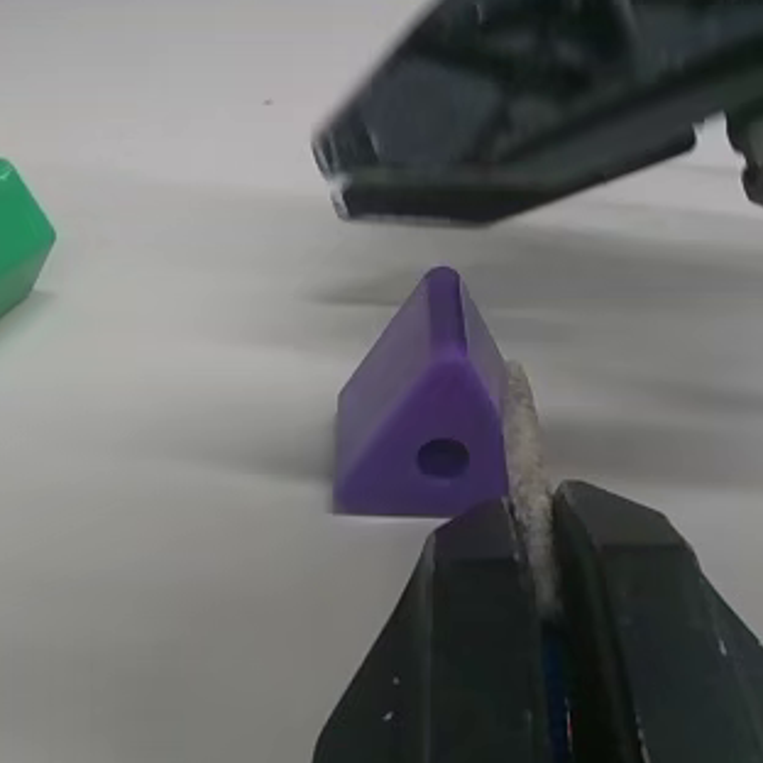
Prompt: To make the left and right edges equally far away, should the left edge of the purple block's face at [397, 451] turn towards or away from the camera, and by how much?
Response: Turn it 7 degrees towards the camera.

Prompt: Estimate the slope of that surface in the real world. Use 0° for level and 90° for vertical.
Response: 89 degrees.

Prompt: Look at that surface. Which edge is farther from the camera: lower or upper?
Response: Lower.

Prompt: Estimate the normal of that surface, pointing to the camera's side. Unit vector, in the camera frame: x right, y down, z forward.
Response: (-0.12, 0.52, -0.85)

